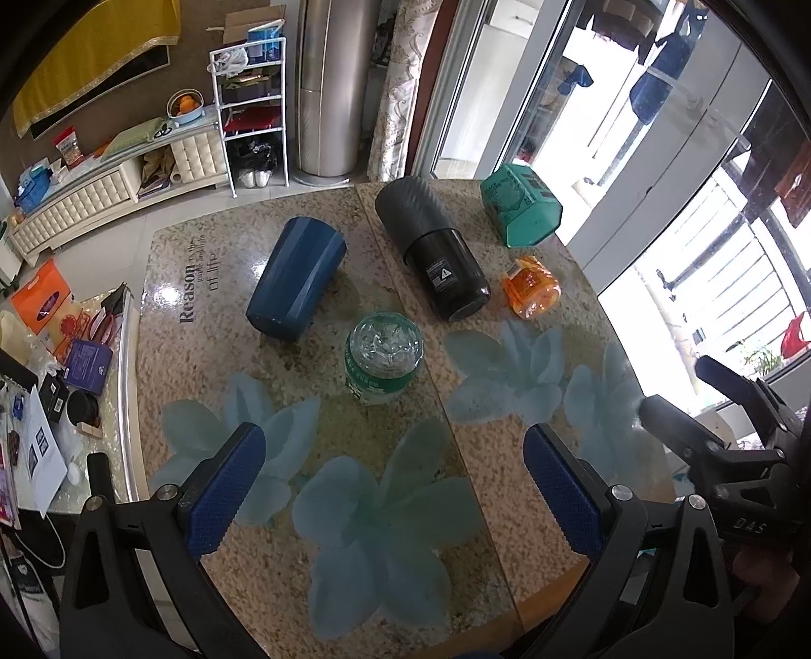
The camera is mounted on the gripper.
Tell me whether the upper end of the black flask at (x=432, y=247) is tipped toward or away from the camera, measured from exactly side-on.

away from the camera

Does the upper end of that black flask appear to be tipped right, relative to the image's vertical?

no

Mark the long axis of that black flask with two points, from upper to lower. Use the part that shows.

(x=392, y=181) and (x=469, y=315)

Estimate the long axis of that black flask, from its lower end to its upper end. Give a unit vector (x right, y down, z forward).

(-0.40, -0.87, 0.27)

